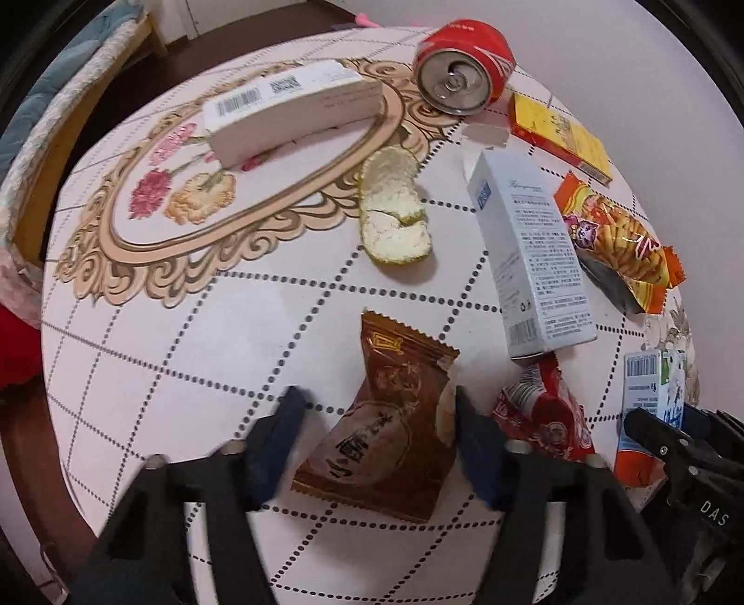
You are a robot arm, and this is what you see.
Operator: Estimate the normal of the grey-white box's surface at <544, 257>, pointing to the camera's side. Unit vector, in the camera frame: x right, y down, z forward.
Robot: x=-0.01, y=-0.26, z=-0.97
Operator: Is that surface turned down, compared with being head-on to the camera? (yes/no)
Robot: no
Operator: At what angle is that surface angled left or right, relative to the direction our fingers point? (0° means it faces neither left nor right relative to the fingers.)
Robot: 1 degree left
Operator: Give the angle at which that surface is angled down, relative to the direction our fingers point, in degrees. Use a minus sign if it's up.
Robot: -27
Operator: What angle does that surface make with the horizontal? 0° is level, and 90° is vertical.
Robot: 3 degrees
